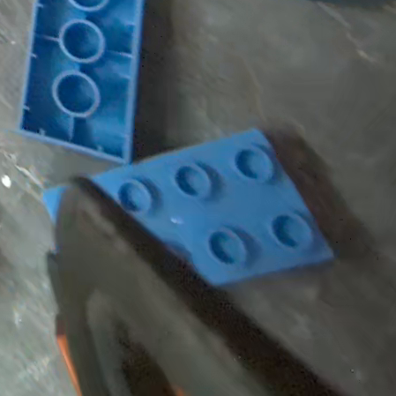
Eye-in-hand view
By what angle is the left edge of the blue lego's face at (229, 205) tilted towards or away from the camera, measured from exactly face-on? 12 degrees towards the camera.
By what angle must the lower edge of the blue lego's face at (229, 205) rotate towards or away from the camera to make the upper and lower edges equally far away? 0 degrees.
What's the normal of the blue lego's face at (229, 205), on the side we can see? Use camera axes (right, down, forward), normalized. (0.17, -0.01, -0.99)
